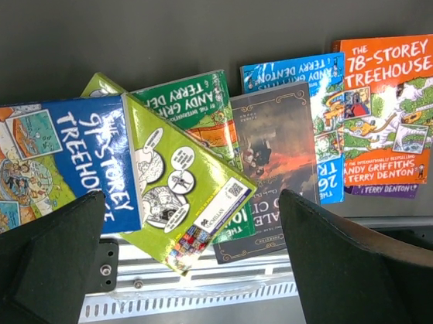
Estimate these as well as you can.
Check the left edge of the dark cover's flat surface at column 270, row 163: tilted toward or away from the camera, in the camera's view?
toward the camera

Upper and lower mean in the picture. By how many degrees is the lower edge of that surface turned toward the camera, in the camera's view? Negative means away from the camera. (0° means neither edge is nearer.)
-22

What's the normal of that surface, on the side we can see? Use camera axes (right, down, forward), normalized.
x=0.14, y=0.35, z=-0.92

